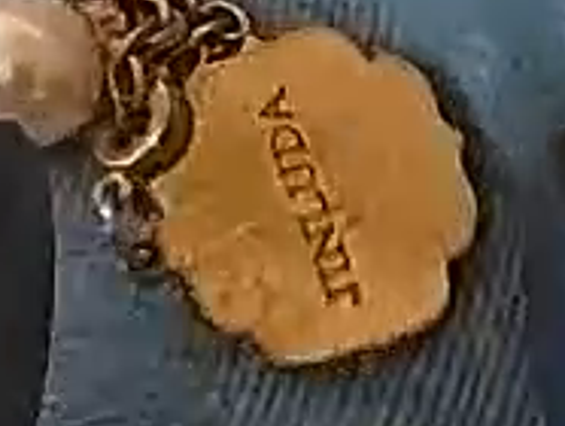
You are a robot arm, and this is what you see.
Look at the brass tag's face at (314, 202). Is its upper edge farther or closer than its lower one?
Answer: Farther
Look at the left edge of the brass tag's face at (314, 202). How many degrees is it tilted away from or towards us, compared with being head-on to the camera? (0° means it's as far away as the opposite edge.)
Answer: 16° away
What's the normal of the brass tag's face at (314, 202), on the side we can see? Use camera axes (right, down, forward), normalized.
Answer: (-0.28, -0.27, -0.92)
